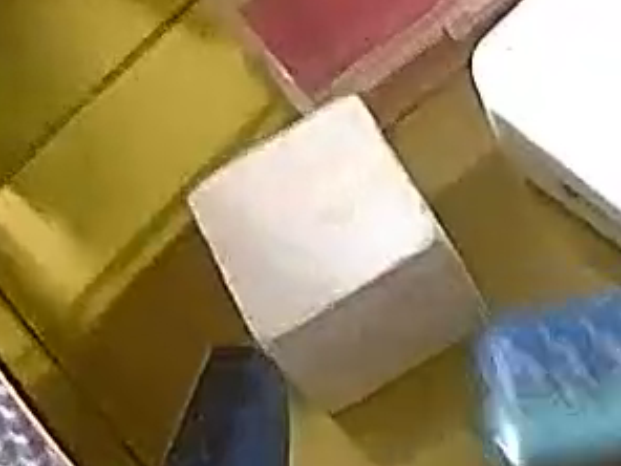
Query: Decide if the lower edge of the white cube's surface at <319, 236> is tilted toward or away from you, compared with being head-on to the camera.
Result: toward me
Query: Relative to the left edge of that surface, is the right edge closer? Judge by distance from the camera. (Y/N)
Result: Y
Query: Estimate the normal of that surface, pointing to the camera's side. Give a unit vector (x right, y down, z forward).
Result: (-0.33, -0.41, -0.85)
